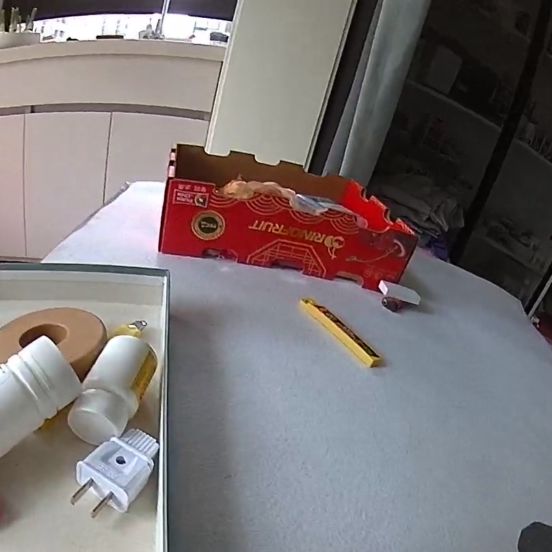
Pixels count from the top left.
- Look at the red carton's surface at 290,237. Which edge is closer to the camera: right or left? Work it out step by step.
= Normal (right, down, forward): x=0.17, y=0.48, z=-0.86
Result: left
